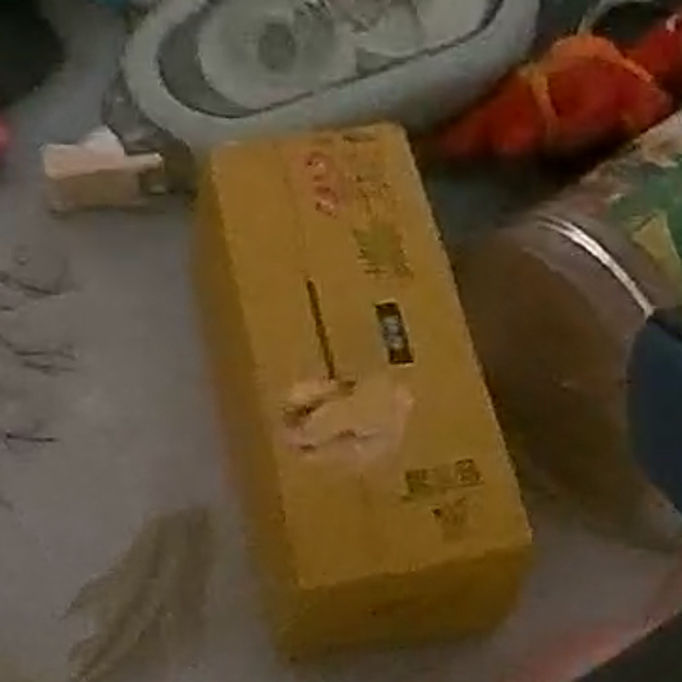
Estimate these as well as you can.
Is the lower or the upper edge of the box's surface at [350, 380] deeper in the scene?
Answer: the upper edge
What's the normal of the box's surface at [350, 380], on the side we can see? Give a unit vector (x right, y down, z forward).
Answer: [0.10, -0.50, -0.86]
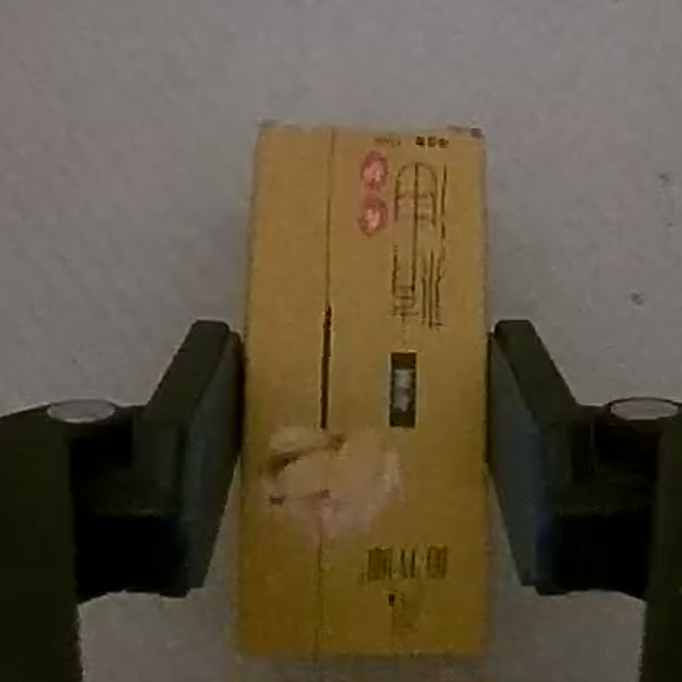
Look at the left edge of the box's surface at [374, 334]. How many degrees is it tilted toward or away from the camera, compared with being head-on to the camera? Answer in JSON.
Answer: {"direction": "toward", "degrees": 3}
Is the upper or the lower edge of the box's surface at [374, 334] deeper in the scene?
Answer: the upper edge
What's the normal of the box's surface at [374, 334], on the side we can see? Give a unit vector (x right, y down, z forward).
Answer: [0.03, -0.25, -0.97]
